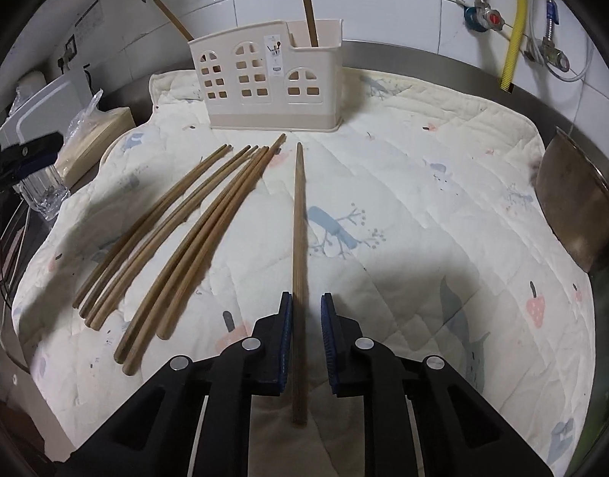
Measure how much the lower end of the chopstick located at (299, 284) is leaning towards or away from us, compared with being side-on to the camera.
41 degrees towards us
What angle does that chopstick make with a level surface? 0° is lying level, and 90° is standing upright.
1 degree
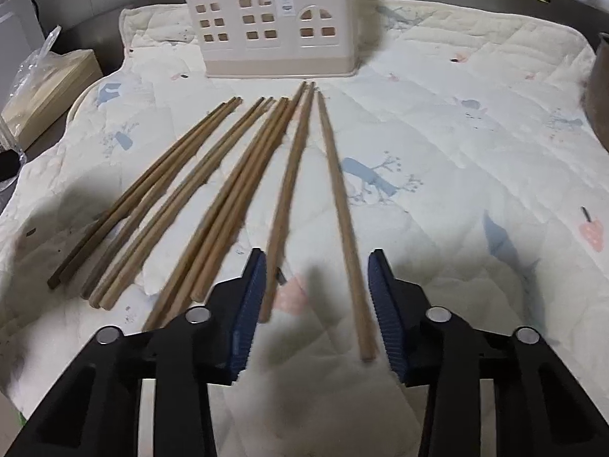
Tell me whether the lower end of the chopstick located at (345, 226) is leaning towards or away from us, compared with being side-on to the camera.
towards us
